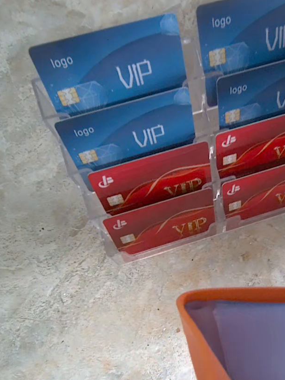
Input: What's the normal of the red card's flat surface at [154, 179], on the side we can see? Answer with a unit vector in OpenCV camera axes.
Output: [0.15, 0.67, -0.73]
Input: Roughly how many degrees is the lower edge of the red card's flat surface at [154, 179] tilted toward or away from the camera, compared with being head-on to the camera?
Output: Away from the camera by 41°
